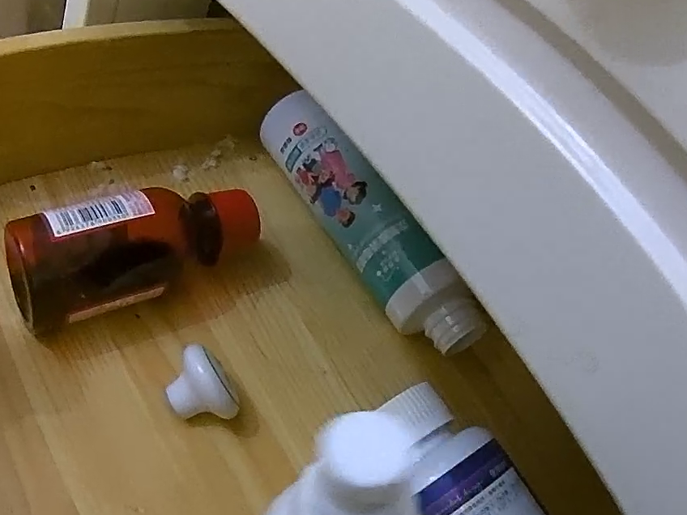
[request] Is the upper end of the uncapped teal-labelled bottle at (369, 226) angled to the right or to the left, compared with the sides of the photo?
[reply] To the left.
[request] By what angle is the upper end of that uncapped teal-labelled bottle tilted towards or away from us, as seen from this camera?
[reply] Away from us by 26°.
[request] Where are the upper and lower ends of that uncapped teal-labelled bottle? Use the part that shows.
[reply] (272, 105) and (462, 352)
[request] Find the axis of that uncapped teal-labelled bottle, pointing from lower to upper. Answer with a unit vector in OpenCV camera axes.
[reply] [-0.53, -0.75, 0.40]
